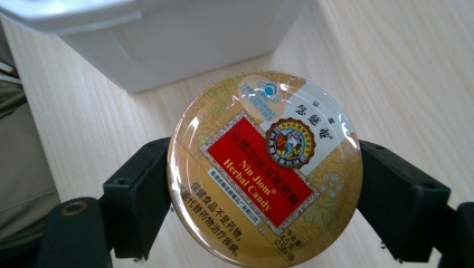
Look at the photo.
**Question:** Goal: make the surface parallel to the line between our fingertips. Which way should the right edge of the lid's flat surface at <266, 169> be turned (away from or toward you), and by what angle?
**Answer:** Turn it toward me by 3°.

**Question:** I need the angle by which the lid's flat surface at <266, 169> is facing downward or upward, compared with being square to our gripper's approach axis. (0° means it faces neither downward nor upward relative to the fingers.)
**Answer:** Upward by 22°.

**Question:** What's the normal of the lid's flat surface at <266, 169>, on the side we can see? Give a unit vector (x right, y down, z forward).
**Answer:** (0.06, -0.07, -1.00)

